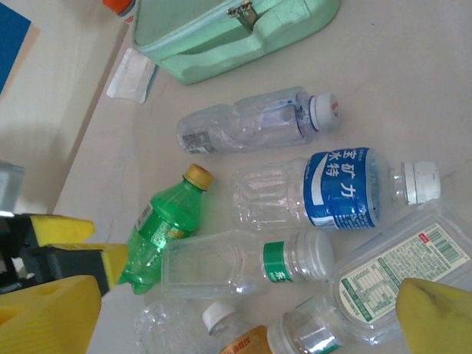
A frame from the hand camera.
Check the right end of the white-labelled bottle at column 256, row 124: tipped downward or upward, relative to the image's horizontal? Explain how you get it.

Ends: right column 338, row 109; left column 177, row 138
Result: Upward.

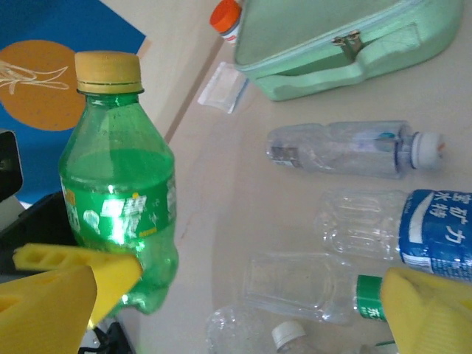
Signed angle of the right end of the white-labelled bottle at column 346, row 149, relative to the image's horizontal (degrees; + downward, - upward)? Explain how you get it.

Ends: right column 443, row 152; left column 266, row 146
Result: 2

